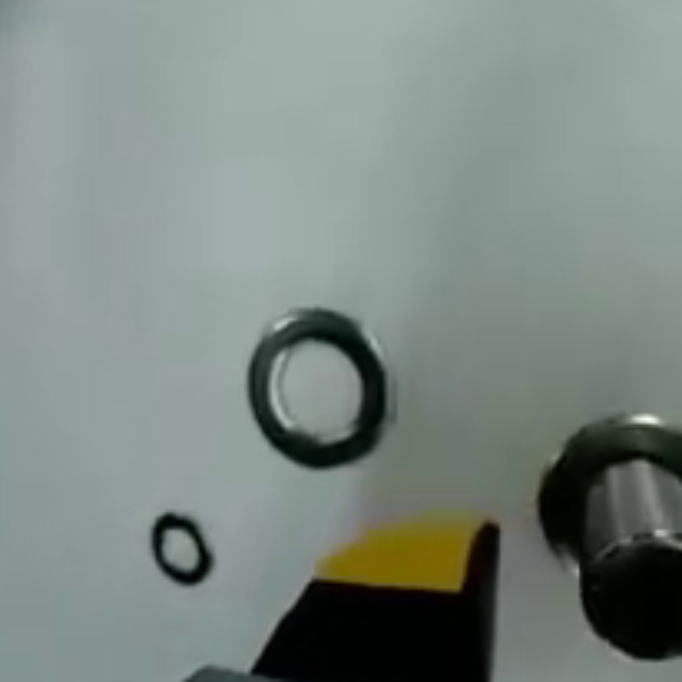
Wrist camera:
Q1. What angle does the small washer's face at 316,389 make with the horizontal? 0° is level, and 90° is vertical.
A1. 0 degrees

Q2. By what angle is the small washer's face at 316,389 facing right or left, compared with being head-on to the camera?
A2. Left by 23 degrees

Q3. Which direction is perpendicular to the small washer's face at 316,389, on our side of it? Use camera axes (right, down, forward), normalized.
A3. (-0.35, 0.00, -0.94)

